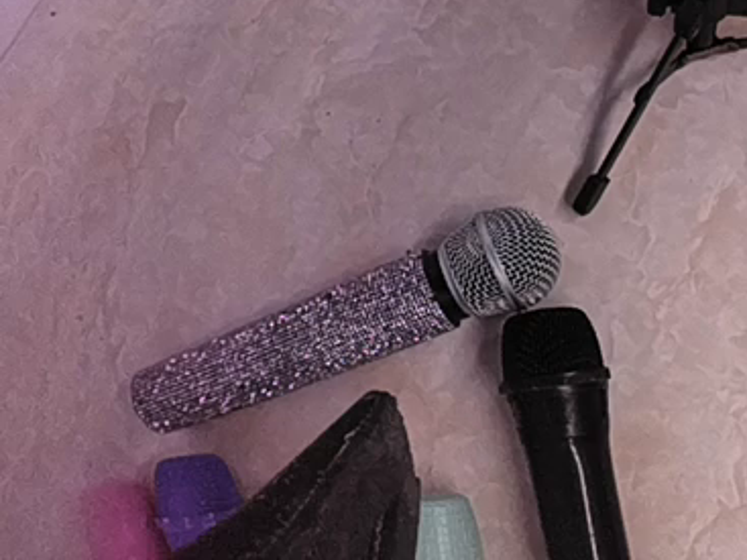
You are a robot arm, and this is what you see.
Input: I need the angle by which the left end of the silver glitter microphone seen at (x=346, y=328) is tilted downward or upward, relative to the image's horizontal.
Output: down by 22 degrees
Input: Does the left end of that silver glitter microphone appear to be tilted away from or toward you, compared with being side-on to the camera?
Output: away
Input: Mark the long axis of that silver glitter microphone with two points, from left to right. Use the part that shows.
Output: (x=134, y=409) and (x=554, y=239)
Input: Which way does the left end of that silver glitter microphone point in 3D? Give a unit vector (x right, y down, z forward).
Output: (-0.87, 0.38, 0.32)
